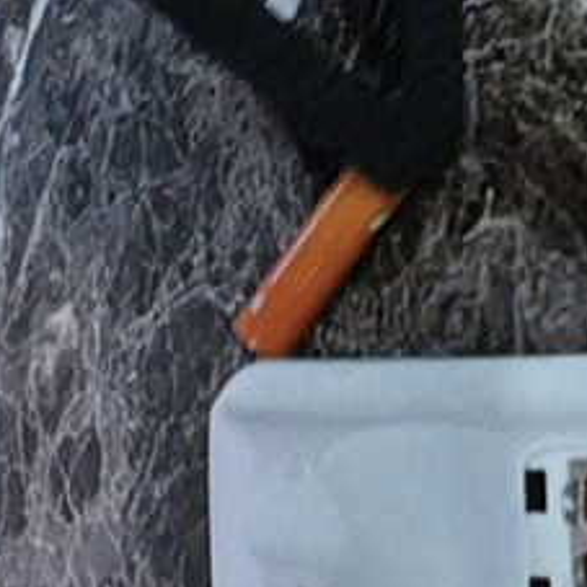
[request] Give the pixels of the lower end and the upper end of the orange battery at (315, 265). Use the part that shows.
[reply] (253, 352) and (379, 178)
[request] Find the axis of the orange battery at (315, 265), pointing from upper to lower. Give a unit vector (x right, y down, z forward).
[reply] x=-0.58, y=0.78, z=0.22
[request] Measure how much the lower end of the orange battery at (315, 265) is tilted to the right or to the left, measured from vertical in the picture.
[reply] 36° to the left
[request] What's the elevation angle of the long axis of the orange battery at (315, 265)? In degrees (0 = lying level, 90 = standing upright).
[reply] 1°
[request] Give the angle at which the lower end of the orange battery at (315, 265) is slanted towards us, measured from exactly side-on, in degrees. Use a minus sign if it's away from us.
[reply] -11
